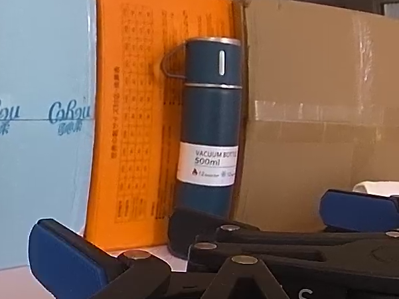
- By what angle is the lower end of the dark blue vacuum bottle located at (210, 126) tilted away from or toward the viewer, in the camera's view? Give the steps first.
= Ends: lower (202, 214); upper (212, 37)
Axis, upper to lower (right, down, forward): (-0.07, 0.99, 0.10)
Result: away from the viewer by 3°
